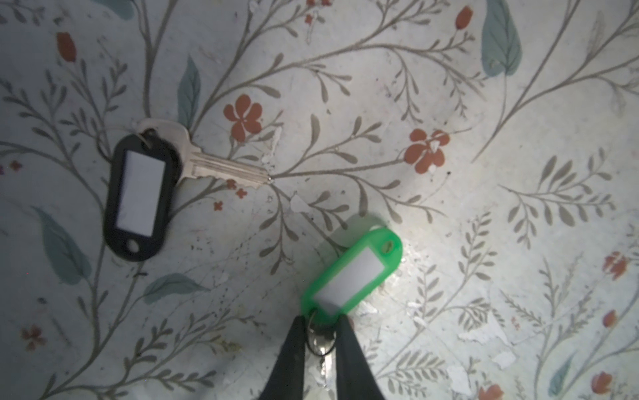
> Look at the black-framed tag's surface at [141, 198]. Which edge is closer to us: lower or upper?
upper
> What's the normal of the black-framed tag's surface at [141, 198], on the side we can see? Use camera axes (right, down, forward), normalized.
[0.06, 0.20, -0.98]
